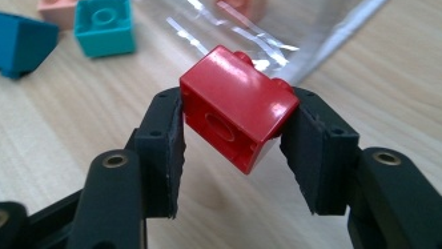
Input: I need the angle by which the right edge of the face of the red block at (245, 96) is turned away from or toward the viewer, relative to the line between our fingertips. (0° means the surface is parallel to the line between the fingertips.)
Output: Toward the viewer by 1 degree.
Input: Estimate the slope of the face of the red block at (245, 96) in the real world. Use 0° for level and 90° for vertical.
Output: 5 degrees.
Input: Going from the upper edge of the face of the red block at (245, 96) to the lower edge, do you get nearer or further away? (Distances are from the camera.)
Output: Nearer.
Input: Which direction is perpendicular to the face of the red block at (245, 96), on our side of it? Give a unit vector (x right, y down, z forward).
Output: [0.02, -0.38, -0.92]
